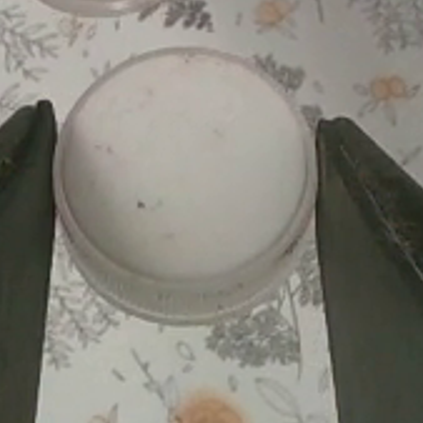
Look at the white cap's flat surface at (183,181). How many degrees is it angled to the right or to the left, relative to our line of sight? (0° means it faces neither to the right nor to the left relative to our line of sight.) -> 1 degree right.
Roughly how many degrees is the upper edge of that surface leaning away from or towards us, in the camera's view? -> 4 degrees towards.
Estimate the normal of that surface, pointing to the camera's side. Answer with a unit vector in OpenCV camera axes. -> x=0.04, y=0.10, z=-0.99
